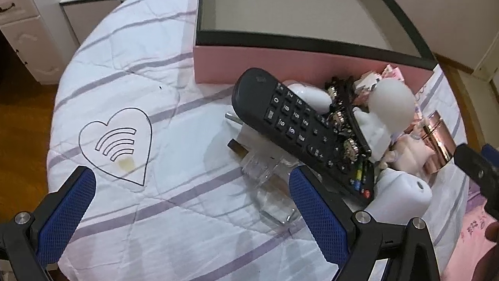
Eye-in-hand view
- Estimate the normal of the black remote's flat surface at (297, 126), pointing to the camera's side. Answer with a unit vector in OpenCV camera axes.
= (0.50, -0.32, -0.80)
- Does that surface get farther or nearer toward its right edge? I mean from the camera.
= farther
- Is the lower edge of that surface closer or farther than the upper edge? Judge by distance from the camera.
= closer
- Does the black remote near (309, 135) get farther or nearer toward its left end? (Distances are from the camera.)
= nearer
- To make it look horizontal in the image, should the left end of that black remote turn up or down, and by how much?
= turn it down by 37°
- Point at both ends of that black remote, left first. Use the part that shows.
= (235, 82) and (379, 191)
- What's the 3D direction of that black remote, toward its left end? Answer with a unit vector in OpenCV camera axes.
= (-0.80, -0.54, -0.26)
